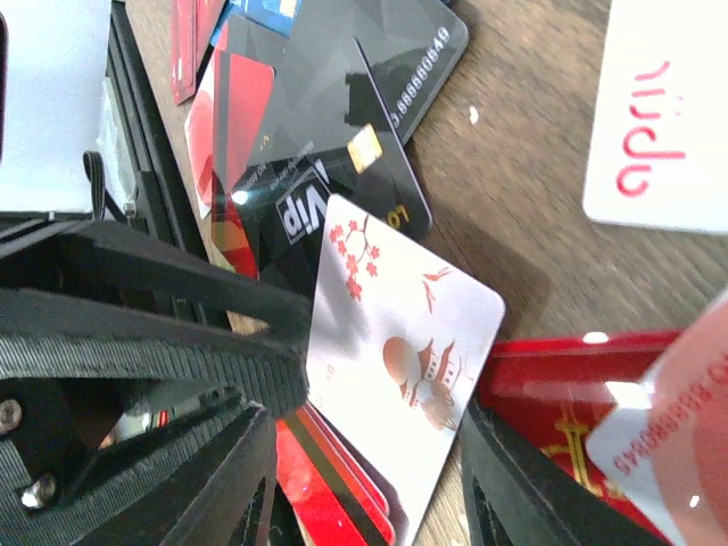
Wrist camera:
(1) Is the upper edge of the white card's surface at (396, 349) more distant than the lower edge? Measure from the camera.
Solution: no
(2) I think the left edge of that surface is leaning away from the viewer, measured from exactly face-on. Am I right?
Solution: yes
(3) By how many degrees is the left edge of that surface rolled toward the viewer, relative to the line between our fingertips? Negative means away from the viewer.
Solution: -48
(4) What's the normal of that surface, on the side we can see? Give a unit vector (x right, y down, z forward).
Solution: [-0.75, 0.12, -0.66]
